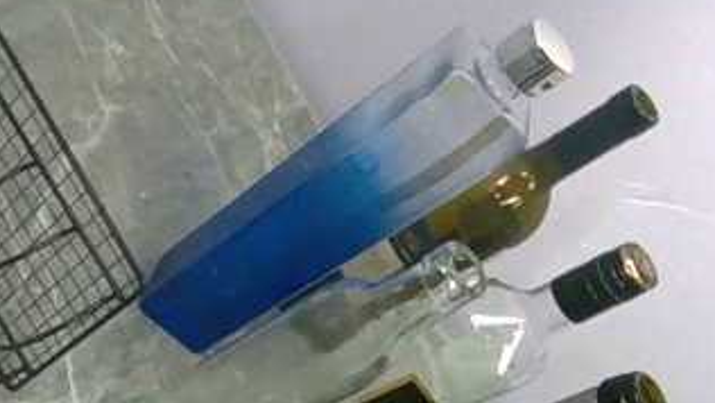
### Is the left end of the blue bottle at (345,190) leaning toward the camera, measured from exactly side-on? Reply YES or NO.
NO

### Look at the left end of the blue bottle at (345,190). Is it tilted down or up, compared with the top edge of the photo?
down

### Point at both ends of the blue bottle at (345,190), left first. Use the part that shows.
(155,327) and (559,35)

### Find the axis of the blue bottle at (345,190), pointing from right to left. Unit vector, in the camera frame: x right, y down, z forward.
(-0.71, 0.50, 0.50)

